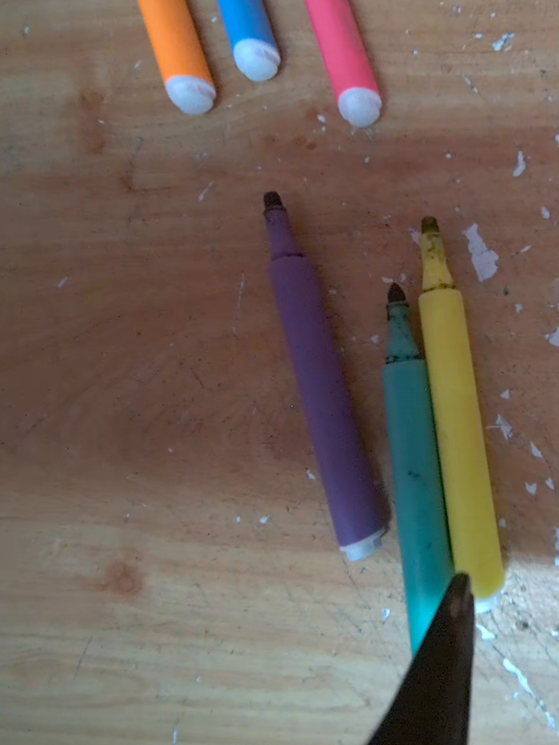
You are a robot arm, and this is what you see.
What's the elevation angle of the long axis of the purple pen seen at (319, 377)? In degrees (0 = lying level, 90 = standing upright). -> 0°
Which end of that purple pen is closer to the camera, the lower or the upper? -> Lower
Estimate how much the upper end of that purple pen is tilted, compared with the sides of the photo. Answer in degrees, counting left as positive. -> 15
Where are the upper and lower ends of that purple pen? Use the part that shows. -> (270, 191) and (367, 556)
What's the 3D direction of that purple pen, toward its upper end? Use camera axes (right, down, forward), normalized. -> [-0.25, -0.96, 0.16]
